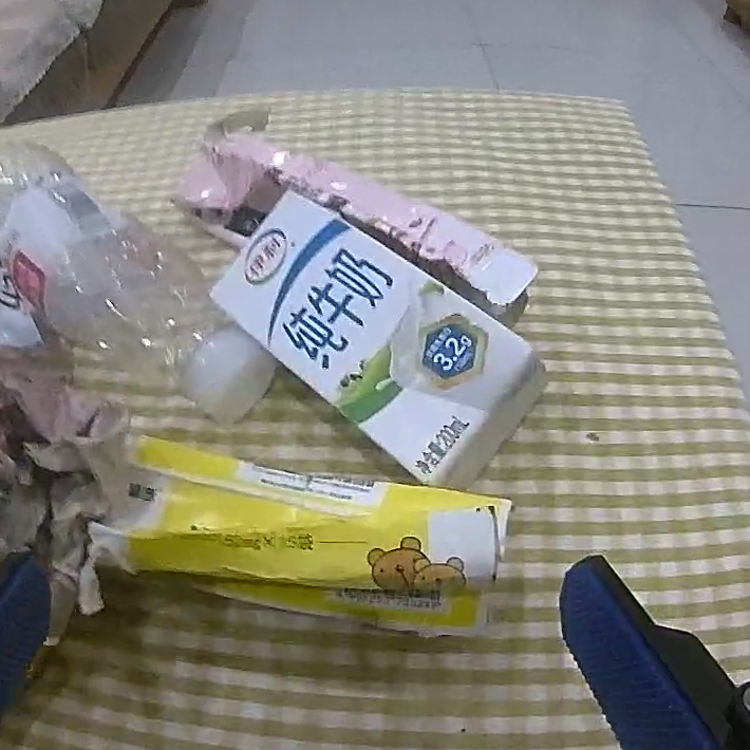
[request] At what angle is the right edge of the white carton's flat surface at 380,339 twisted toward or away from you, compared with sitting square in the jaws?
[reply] toward by 26 deg
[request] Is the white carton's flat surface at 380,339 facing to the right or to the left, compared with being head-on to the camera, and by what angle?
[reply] left by 20 deg
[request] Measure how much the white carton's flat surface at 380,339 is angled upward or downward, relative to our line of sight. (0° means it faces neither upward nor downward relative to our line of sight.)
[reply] up by 19 deg
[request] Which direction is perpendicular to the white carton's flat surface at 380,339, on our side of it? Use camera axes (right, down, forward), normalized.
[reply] x=-0.34, y=-0.25, z=-0.91
